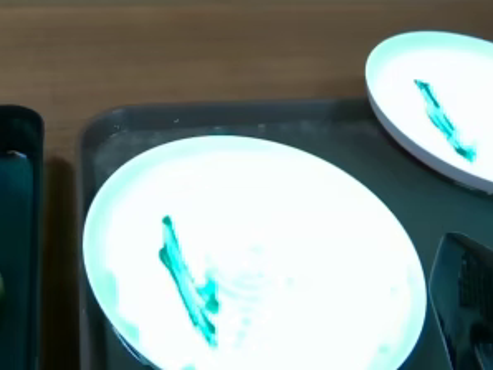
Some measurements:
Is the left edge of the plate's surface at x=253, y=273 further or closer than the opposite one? closer
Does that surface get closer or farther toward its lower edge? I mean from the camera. closer
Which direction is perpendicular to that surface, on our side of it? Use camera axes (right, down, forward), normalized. (0.15, -0.72, -0.67)
